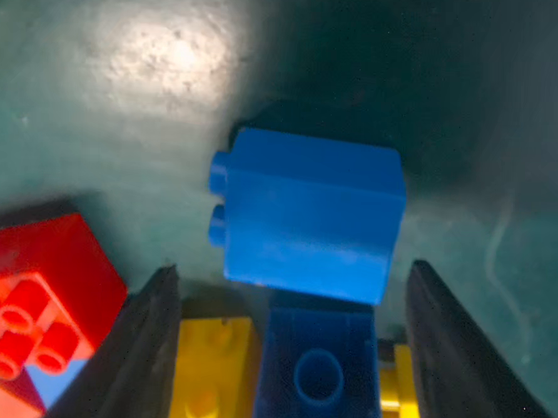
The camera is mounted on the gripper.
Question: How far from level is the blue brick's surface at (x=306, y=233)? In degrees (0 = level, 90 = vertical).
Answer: 9 degrees

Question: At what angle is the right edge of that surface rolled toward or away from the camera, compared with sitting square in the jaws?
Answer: 7 degrees toward

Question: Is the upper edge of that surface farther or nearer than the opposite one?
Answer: nearer

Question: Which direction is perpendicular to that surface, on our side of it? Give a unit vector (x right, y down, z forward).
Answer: (-0.11, 0.58, -0.81)

